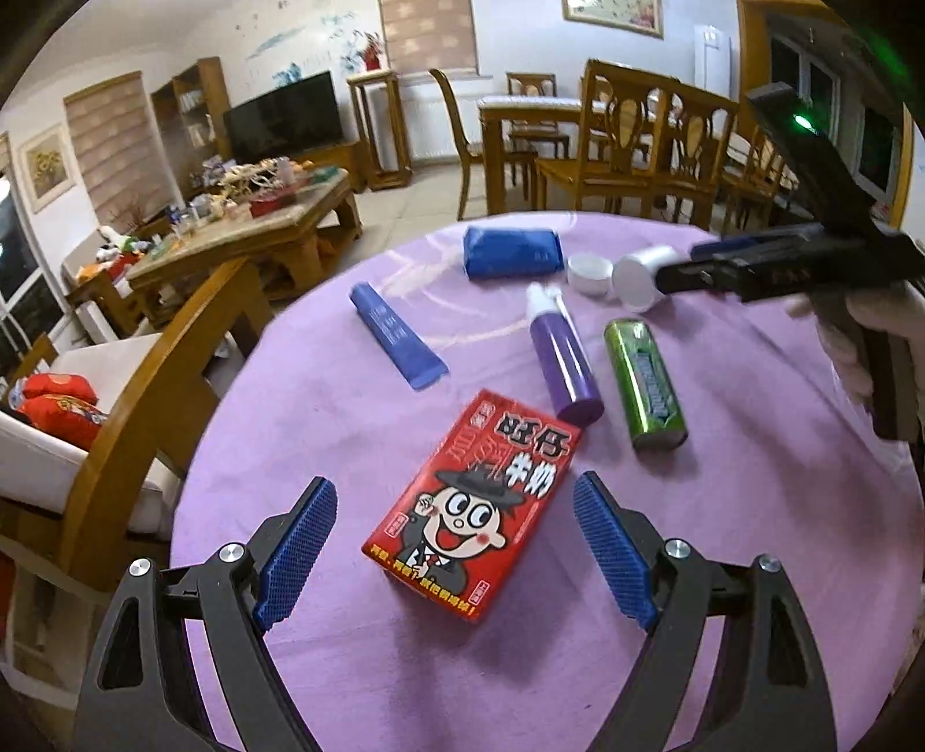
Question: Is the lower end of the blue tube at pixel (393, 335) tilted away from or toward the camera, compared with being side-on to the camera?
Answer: Toward.

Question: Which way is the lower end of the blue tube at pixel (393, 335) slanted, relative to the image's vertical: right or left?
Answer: Right.

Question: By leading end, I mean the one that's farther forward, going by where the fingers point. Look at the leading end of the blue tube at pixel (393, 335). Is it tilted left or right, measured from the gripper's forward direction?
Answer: Left.

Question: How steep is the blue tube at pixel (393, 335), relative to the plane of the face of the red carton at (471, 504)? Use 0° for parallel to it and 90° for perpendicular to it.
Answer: 14°.

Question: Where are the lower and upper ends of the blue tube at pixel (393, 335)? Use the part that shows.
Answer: (434, 384) and (354, 286)

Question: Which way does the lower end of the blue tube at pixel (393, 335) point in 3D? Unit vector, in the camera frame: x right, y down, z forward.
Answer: [0.61, 0.70, -0.37]

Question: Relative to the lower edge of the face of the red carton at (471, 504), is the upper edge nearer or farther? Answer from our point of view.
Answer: Farther.

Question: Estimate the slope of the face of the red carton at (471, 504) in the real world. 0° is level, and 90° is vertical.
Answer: 3°.

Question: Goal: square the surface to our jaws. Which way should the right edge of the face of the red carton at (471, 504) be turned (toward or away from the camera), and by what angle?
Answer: Turn it away from the camera by 5°.

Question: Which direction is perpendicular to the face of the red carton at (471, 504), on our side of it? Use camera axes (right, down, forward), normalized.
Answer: [-0.05, -0.68, -0.73]

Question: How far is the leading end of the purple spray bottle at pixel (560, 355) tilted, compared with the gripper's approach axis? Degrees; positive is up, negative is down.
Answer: 31

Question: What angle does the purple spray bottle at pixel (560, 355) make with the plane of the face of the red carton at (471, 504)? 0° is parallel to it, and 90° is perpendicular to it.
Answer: 2°.

